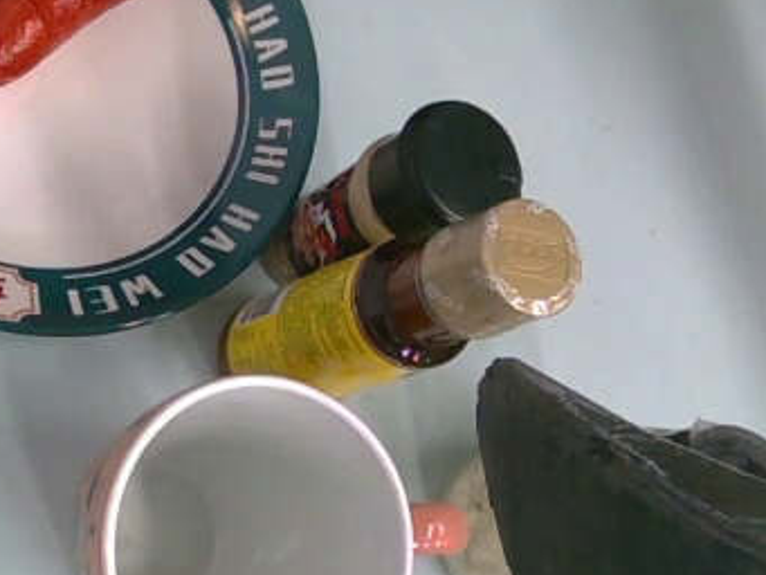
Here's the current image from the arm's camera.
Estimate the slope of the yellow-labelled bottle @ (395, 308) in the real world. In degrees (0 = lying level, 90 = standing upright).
84 deg
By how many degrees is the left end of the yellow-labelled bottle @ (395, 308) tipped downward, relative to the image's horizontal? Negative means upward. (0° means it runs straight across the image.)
18
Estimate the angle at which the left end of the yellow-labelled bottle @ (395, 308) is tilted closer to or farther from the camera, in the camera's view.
54 deg farther
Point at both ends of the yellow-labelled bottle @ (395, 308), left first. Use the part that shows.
(223, 363) and (578, 249)
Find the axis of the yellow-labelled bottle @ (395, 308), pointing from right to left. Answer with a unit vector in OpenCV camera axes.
(-0.58, 0.21, 0.79)
